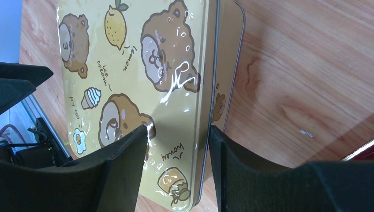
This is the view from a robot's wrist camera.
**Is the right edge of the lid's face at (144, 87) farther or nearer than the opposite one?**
Nearer

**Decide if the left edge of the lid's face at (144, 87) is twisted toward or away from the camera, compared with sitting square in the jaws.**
Away

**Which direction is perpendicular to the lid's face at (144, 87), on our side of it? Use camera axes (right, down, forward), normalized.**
[-0.53, 0.17, -0.83]

